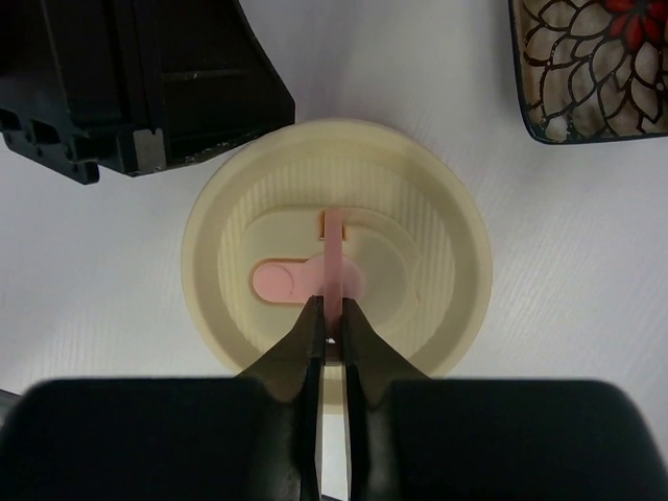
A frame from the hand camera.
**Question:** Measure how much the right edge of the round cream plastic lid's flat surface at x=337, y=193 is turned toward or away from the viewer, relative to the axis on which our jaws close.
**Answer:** Toward the viewer by 4°.

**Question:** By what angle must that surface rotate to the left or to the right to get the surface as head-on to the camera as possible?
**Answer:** Turn it to the right by 4°.

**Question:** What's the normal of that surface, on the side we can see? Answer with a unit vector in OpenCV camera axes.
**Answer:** x=-0.08, y=0.26, z=-0.96

